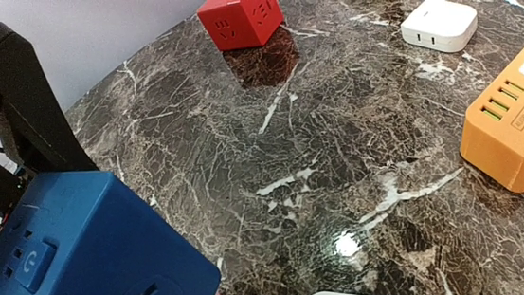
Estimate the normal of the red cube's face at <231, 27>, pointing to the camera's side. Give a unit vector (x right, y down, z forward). [-0.35, 0.79, -0.51]
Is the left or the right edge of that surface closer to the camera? the right edge
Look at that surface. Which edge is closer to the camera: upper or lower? the upper edge
